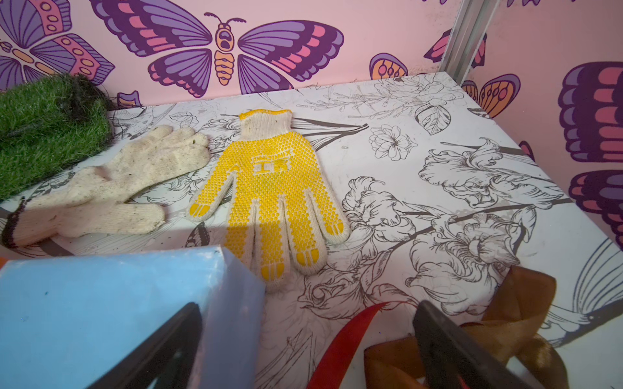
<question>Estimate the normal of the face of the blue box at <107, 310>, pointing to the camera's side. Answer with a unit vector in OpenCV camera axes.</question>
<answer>x=-0.06, y=-0.63, z=-0.78</answer>
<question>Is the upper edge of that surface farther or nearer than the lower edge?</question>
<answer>Farther.</answer>
